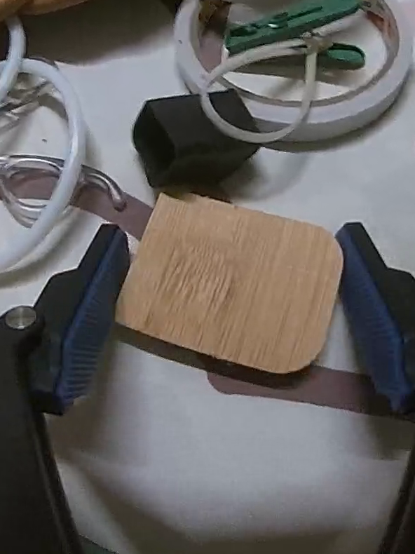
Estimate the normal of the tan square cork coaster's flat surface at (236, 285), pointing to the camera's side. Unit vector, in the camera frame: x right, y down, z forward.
x=-0.06, y=-0.19, z=-0.98
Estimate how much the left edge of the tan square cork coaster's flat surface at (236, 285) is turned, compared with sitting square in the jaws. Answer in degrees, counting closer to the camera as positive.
-2
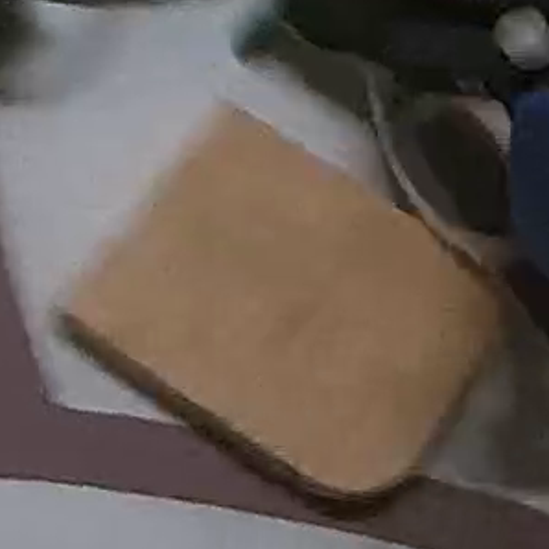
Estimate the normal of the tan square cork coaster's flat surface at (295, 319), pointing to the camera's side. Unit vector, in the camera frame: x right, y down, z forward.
x=0.19, y=-0.26, z=-0.95
